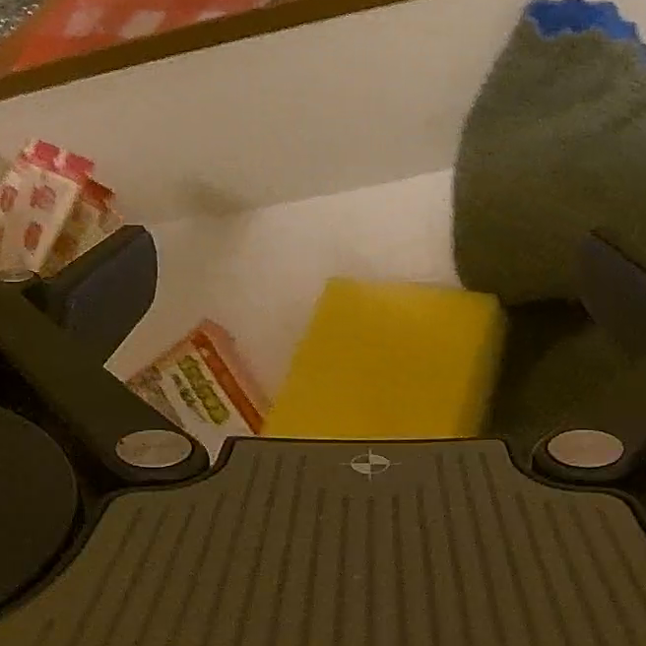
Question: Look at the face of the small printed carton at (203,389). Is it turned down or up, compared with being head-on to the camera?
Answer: up

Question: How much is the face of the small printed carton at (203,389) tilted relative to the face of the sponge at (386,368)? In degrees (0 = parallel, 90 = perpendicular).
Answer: 13°

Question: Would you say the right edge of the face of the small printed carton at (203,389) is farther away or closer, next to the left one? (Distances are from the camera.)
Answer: closer

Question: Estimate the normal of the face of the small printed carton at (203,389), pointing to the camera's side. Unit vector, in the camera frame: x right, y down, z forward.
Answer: x=-0.22, y=-0.30, z=-0.93

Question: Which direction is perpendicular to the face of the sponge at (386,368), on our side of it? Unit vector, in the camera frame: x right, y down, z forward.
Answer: x=-0.40, y=-0.41, z=-0.82

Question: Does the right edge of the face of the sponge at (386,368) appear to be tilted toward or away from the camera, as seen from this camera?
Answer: toward the camera

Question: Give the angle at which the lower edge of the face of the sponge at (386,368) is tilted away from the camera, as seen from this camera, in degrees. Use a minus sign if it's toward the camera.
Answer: -22

